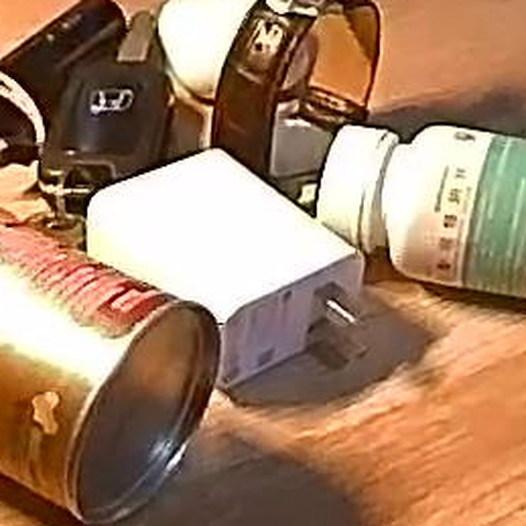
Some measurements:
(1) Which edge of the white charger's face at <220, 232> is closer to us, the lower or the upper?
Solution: lower
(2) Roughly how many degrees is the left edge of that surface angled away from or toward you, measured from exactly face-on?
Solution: 1° toward
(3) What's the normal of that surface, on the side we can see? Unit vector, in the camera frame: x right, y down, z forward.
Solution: x=0.03, y=-0.76, z=-0.65
